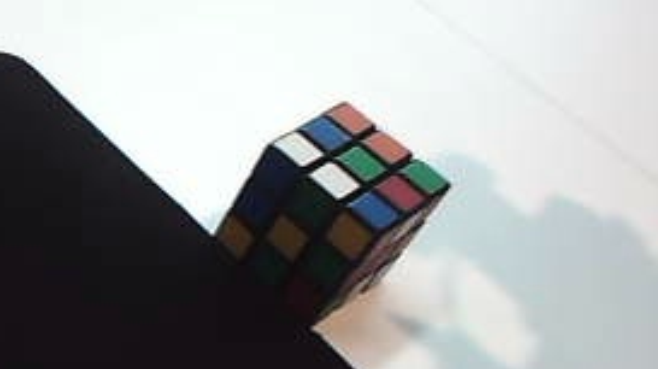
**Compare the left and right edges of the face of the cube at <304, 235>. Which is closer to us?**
right

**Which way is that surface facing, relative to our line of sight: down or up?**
down

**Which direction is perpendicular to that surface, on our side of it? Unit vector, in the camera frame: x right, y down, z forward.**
x=-0.48, y=0.33, z=-0.82

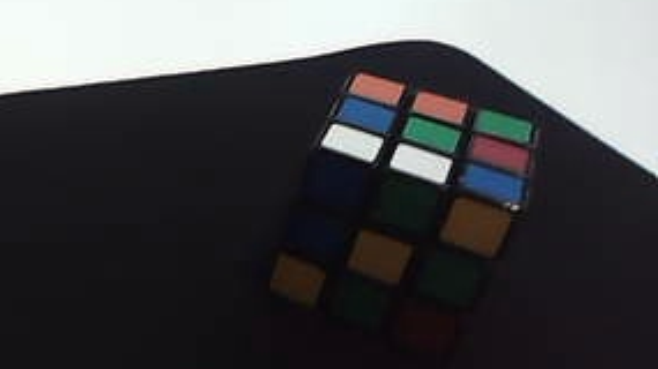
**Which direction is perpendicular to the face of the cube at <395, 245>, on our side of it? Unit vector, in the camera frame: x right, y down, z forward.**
x=-0.23, y=0.45, z=-0.86

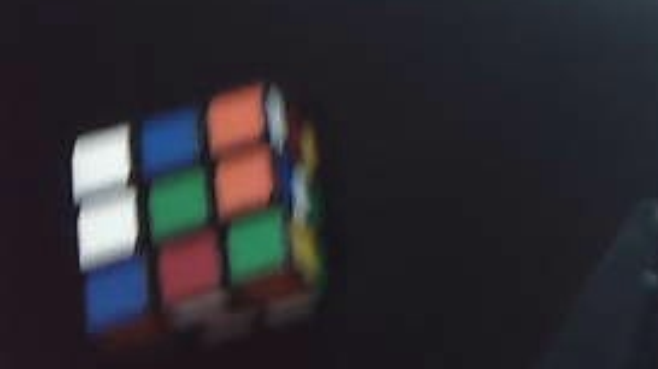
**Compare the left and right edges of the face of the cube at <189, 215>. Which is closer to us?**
right

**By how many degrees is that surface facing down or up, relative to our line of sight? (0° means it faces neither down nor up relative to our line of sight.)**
11° up

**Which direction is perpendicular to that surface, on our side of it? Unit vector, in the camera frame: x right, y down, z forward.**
x=-0.22, y=-0.19, z=-0.96

